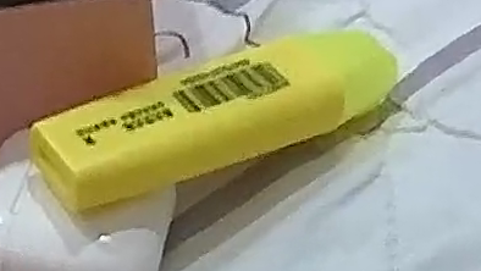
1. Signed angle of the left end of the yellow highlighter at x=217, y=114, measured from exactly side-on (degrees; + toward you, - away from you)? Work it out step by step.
Ends: left x=39, y=176; right x=393, y=54
Axis, right to left (right, down, forward): (-0.77, 0.28, -0.57)
Result: 37
